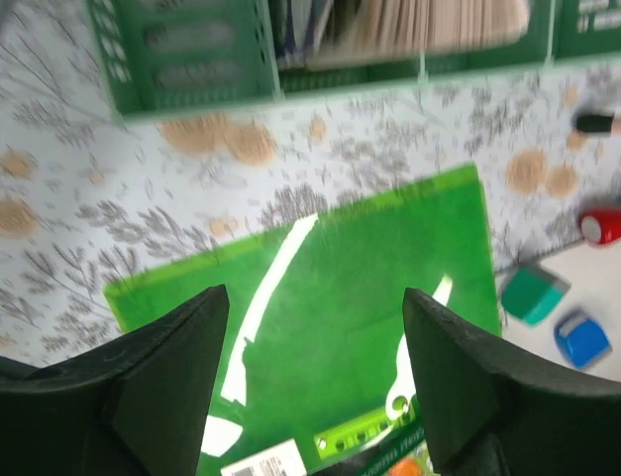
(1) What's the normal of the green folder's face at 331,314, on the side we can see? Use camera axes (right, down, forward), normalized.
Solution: x=0.20, y=0.28, z=-0.94
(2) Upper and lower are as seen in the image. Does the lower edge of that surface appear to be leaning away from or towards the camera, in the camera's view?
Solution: Away from the camera.
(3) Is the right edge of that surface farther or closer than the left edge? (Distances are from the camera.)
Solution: Farther.
